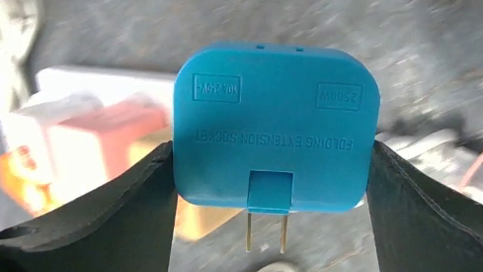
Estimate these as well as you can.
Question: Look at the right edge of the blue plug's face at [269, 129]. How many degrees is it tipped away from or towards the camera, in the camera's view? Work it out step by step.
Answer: Normal (right, down, forward): [-0.06, 0.37, -0.93]
Result: 0 degrees

